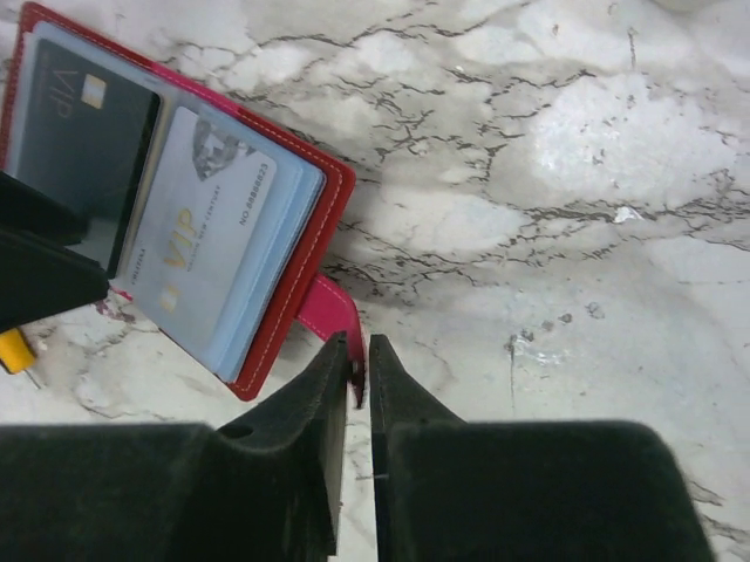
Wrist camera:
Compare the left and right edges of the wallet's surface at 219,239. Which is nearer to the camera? right
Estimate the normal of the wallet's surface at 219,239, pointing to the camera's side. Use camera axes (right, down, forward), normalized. x=-0.39, y=0.13, z=-0.91
